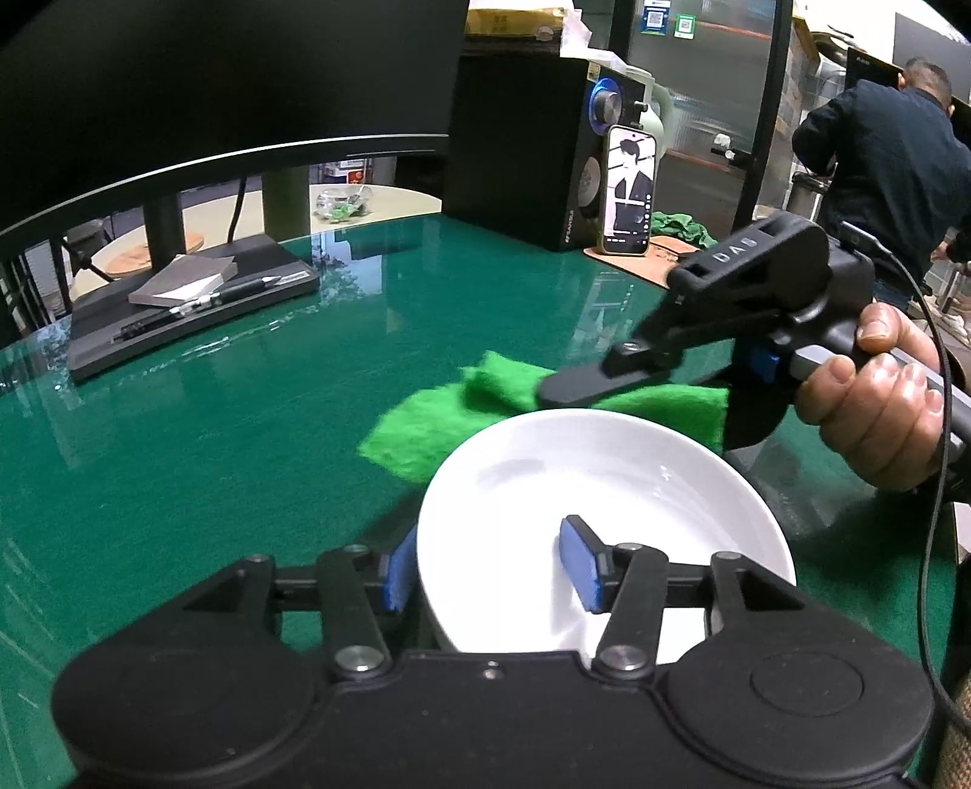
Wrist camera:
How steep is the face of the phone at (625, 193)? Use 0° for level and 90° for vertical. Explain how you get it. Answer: Normal (right, down, forward): x=0.42, y=0.39, z=-0.82
Up: x=0.10, y=-0.81, z=-0.58
Result: 78 deg
